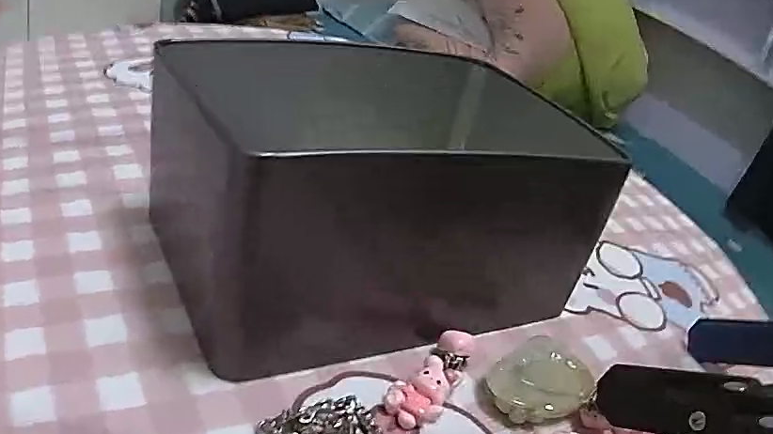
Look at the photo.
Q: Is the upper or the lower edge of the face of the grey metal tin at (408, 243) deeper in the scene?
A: Lower.
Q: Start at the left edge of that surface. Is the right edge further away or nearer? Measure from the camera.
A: Further away.
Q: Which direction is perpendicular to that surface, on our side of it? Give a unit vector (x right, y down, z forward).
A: [0.49, 0.52, -0.69]
